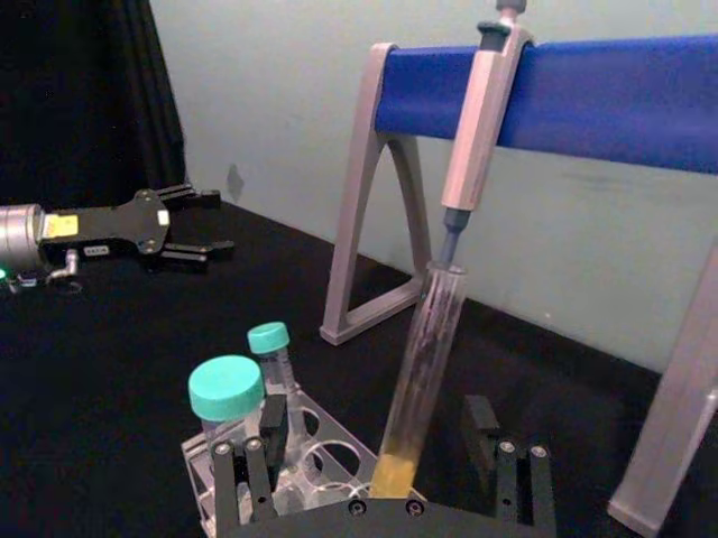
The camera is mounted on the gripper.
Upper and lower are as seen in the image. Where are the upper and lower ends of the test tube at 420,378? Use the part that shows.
449,265 and 388,502

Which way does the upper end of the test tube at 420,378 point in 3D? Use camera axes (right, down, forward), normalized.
[0.18, -0.94, -0.30]

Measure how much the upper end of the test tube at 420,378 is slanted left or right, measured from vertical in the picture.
right by 14°

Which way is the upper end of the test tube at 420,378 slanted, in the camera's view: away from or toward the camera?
toward

